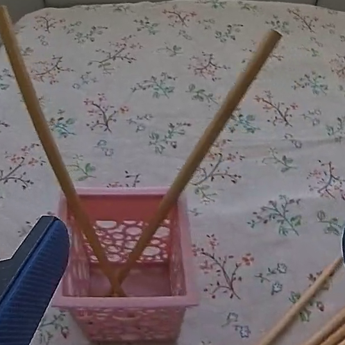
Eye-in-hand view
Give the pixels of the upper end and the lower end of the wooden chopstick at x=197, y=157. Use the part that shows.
x=276, y=31 and x=116, y=281
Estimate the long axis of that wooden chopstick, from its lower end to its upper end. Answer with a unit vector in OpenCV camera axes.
x=0.50, y=-0.80, z=-0.33
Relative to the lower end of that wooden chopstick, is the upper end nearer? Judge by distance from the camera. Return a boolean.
True
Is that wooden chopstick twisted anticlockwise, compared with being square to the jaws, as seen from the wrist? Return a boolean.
False
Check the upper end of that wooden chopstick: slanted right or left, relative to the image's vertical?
Right.
